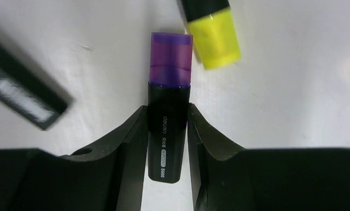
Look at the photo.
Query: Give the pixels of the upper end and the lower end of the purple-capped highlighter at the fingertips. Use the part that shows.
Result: (172,33) and (163,182)
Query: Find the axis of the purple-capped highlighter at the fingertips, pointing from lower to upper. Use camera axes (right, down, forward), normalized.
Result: x=0.06, y=-0.94, z=-0.34
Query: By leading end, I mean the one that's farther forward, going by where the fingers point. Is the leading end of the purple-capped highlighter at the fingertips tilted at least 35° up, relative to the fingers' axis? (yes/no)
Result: Yes.
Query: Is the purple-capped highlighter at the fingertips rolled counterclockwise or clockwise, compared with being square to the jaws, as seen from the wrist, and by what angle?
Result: Clockwise by 5°.
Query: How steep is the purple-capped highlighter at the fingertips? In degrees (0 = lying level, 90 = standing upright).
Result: 3°.
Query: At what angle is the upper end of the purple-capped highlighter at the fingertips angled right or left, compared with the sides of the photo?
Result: Right by 3°.
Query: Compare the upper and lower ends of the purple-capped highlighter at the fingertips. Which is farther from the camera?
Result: The lower end.
